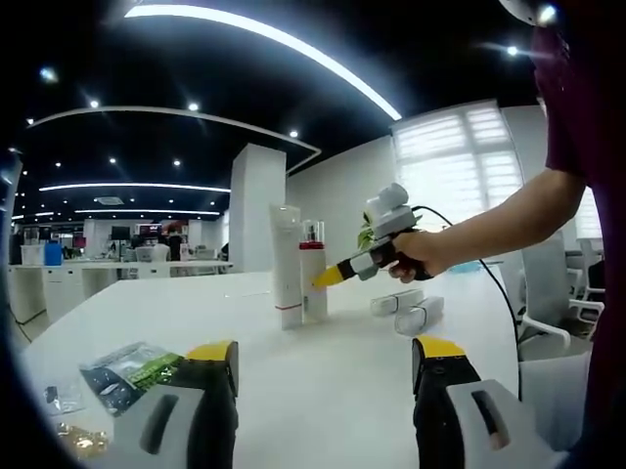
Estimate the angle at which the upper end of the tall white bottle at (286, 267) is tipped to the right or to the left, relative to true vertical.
1° left
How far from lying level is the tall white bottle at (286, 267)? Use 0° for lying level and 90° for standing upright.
89°
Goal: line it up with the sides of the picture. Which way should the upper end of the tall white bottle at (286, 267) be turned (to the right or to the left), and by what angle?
turn it 3° right
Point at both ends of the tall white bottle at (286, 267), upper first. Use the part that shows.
(285, 205) and (290, 329)
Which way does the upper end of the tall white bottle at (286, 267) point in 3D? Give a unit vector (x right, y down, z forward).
(-0.04, -1.00, 0.08)
